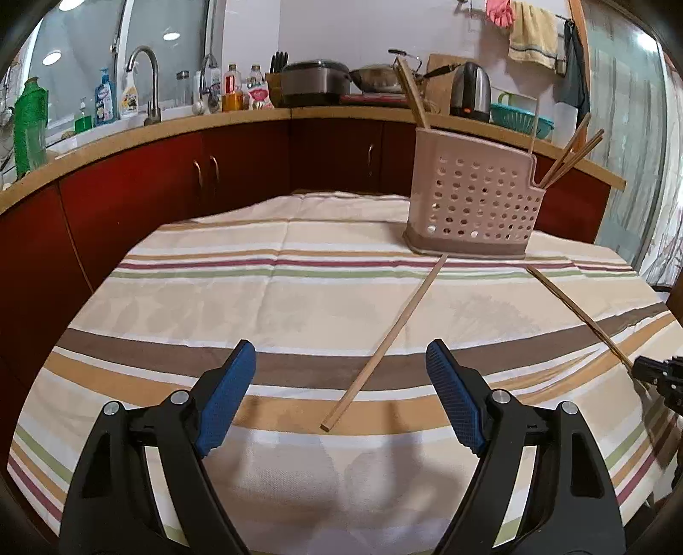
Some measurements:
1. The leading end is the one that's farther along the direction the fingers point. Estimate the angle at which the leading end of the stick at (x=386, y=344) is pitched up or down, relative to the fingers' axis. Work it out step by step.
Ends: upper (x=444, y=253); lower (x=321, y=429)
Axis, lower to upper (right, down, forward): [0.55, -0.47, 0.69]
Fingers: [-0.01, -0.27, 0.96]
Result: 19 deg up
